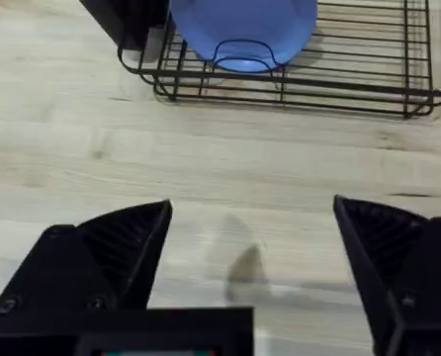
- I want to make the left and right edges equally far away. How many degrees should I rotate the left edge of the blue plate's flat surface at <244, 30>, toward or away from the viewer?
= Turn it toward the viewer by 5°.
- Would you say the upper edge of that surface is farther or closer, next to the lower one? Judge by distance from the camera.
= Closer.
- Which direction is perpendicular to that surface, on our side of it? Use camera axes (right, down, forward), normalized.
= (-0.14, 0.63, -0.76)
